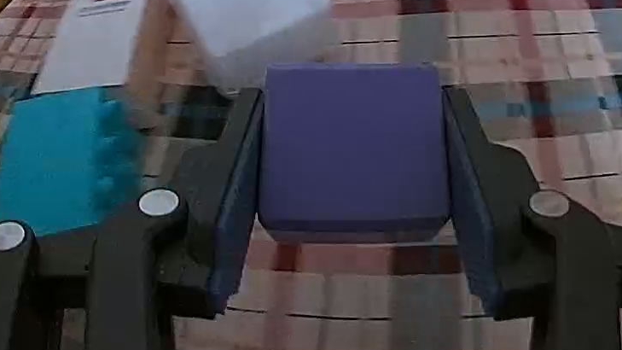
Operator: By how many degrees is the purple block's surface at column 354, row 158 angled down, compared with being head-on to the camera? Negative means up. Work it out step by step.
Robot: Normal (right, down, forward): [-0.03, -0.27, -0.96]
Result: -18
